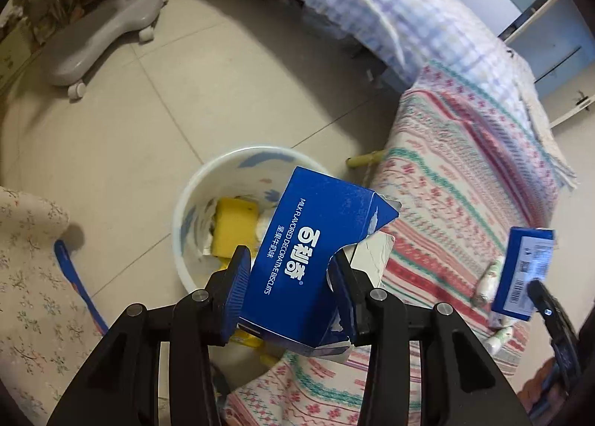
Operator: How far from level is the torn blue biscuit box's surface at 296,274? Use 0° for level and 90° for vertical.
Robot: 21 degrees.
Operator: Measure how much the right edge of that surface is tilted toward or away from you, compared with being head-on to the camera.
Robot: 5 degrees toward me.
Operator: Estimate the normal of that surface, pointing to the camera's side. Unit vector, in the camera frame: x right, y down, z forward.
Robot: (-0.08, -0.24, -0.97)
